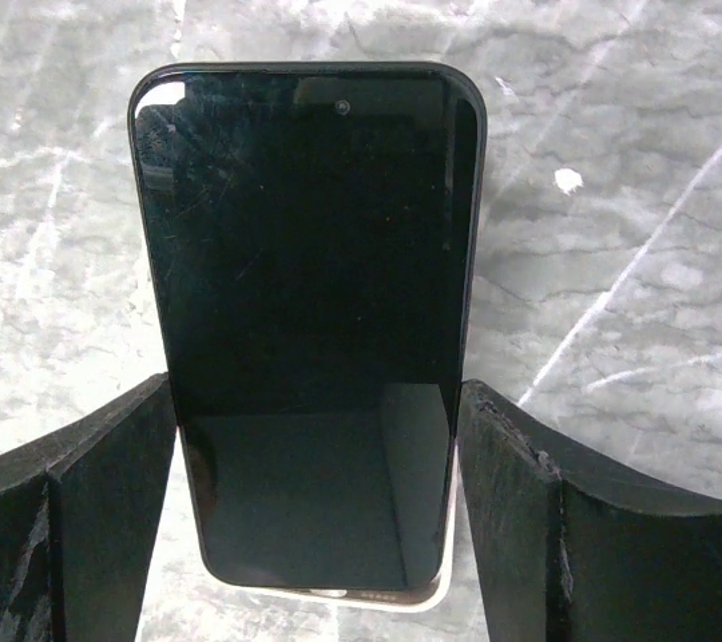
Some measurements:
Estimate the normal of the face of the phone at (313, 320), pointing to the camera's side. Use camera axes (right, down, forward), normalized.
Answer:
(-0.05, 0.40, -0.91)
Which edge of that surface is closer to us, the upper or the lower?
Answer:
The upper edge
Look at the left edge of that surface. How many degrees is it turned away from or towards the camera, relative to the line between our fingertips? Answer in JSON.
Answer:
{"direction": "away", "degrees": 4}
